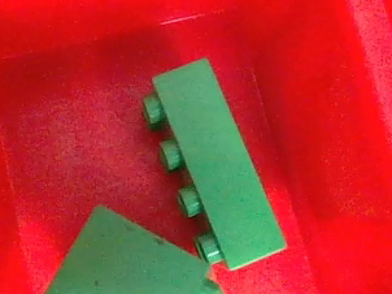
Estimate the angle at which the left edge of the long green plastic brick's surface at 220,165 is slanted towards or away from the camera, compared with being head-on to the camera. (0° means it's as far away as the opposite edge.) towards by 7 degrees
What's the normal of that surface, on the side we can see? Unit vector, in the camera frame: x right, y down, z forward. (0.08, -0.15, -0.98)
